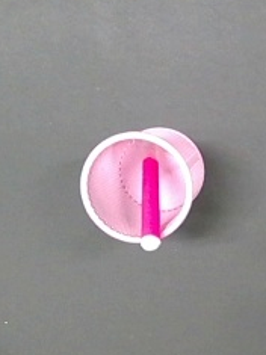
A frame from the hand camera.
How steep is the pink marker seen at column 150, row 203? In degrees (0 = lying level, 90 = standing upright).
52°.
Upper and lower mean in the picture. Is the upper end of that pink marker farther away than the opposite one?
Yes.
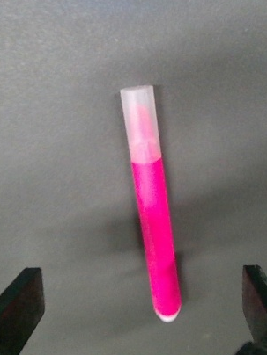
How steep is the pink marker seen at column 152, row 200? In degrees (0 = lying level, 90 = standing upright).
2°.
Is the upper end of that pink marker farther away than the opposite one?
No.
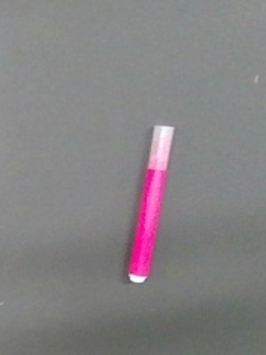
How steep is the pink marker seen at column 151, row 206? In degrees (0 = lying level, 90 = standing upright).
2°.
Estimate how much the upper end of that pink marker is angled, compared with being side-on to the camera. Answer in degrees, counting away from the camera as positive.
-3
